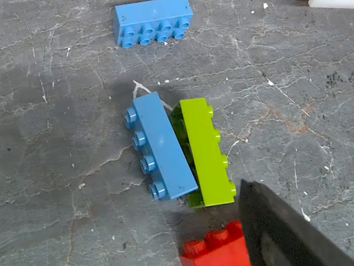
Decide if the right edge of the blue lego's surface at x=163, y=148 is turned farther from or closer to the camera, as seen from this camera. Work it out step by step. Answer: Normal (right, down, forward): x=0.25, y=-0.25, z=-0.94
Result: farther
